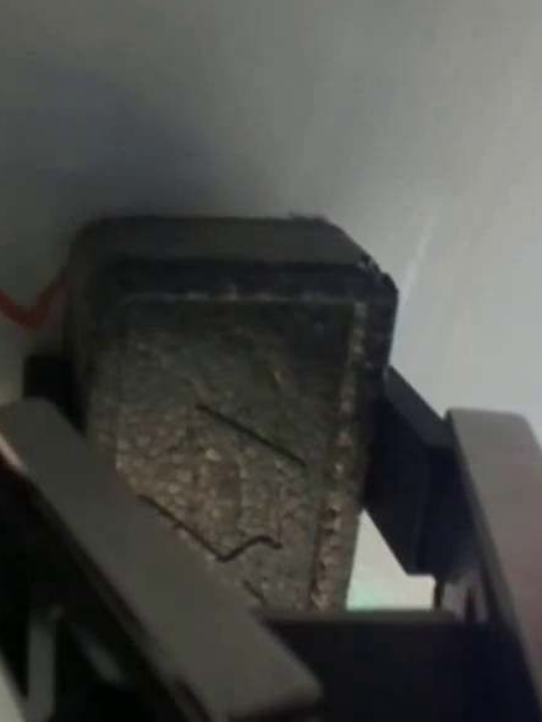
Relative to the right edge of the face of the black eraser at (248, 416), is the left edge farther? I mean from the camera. no
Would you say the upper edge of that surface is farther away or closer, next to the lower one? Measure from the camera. closer
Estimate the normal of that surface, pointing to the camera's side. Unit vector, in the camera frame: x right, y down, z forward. x=0.30, y=0.39, z=-0.87
